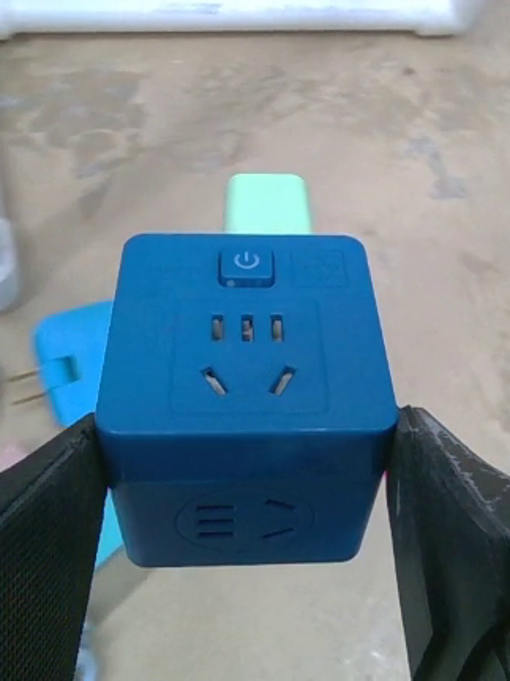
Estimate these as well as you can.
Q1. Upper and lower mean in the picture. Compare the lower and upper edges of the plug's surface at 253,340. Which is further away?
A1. upper

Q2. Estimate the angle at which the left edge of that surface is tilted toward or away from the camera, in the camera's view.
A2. 2 deg toward

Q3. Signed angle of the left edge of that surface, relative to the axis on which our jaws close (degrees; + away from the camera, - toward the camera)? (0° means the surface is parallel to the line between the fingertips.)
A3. -3

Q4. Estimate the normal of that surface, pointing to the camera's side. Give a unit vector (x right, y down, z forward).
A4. x=0.03, y=-0.63, z=-0.78

